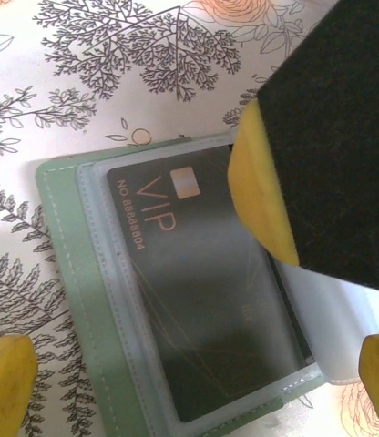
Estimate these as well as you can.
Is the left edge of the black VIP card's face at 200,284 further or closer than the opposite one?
closer
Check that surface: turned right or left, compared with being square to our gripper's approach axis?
right
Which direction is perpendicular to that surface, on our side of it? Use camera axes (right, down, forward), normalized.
(0.23, -0.20, -0.95)
